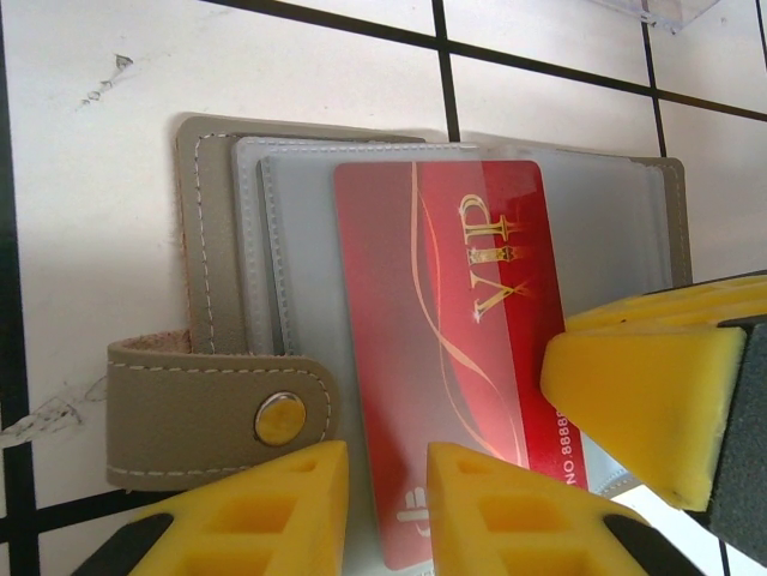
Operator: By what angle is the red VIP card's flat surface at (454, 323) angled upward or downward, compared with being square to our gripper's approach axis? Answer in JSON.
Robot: {"direction": "up", "degrees": 31}
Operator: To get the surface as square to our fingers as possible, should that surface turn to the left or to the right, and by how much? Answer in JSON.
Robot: {"turn": "left", "degrees": 23}
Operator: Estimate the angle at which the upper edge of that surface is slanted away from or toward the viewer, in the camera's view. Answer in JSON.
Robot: {"direction": "away", "degrees": 1}
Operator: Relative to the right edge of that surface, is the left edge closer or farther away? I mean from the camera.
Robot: closer
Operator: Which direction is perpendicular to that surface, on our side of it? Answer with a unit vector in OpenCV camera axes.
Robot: x=0.34, y=-0.09, z=-0.93
